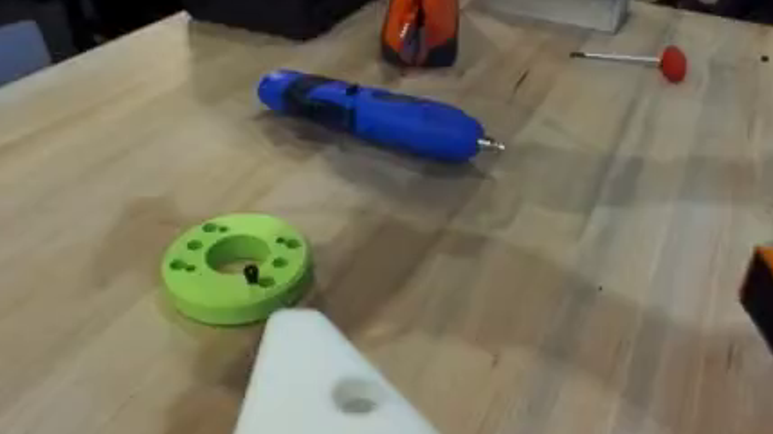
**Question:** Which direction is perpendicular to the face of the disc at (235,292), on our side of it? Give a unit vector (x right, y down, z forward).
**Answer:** (0.00, -0.80, -0.61)

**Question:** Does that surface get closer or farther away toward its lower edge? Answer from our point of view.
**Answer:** closer

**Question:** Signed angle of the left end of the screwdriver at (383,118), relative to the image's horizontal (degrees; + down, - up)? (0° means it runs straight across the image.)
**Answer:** -15

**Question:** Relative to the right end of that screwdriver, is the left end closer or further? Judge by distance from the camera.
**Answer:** further

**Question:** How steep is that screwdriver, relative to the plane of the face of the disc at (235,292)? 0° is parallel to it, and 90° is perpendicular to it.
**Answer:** 1 degree

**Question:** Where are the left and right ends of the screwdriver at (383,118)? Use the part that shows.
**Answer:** (257,85) and (503,149)

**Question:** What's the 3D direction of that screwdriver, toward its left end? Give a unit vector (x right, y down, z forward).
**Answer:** (-0.87, -0.28, 0.41)

